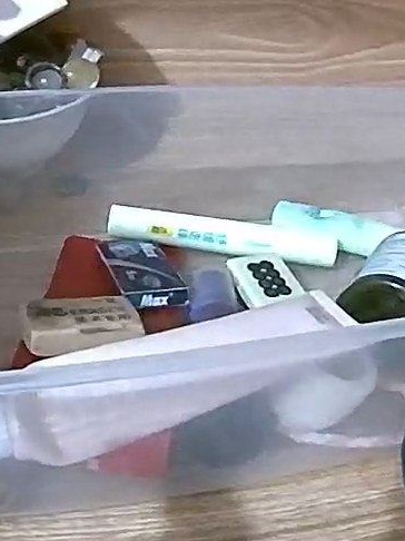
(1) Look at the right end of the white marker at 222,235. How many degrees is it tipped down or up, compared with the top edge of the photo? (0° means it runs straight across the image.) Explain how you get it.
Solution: Ends: right 336,253; left 107,218
Result: down by 9°
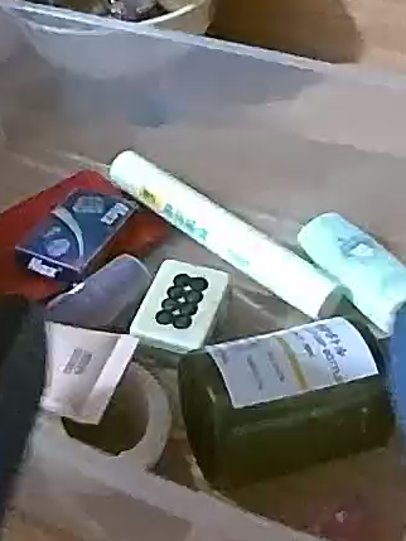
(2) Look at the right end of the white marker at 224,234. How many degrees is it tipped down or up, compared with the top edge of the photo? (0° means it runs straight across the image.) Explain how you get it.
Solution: Ends: right 335,309; left 114,158
Result: down by 34°
